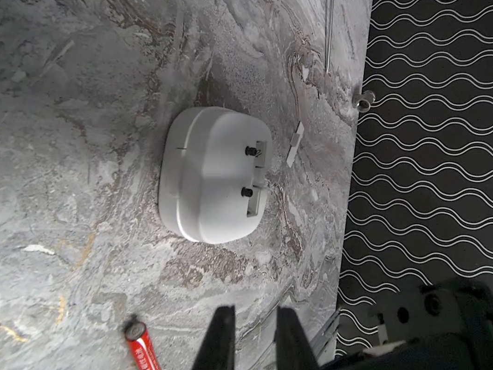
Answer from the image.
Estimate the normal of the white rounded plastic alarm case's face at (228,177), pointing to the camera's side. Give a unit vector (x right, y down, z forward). [0.83, 0.13, -0.54]
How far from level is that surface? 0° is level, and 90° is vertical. 2°
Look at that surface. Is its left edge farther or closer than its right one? closer
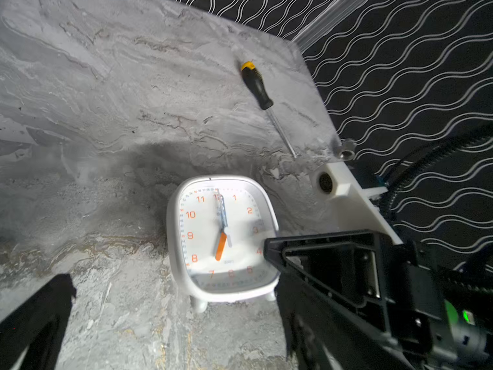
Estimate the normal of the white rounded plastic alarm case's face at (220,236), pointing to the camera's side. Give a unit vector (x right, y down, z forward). [0.53, -0.30, -0.80]
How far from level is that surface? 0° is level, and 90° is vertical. 14°
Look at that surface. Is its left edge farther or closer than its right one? closer
